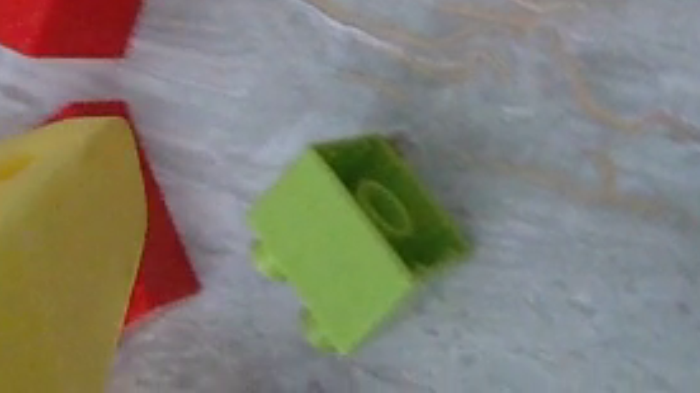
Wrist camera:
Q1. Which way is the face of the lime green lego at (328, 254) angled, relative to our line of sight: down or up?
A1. Down.

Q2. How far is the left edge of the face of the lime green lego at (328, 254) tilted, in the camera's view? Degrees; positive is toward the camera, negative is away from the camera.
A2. -27

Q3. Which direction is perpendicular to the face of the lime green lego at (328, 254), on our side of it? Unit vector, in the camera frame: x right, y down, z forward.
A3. (-0.44, 0.11, -0.89)

